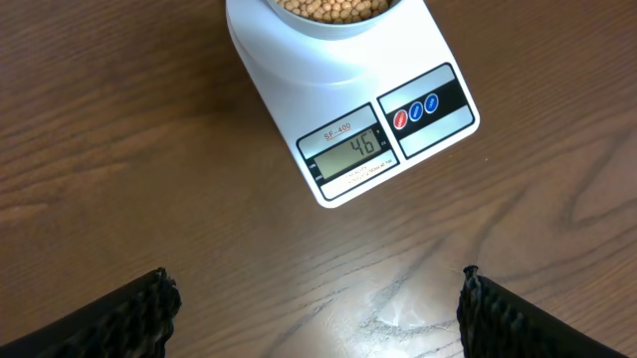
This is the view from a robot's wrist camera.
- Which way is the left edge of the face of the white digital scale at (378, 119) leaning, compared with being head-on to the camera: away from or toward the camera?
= Toward.
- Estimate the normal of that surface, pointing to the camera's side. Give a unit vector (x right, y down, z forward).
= x=0.09, y=0.06, z=-0.99
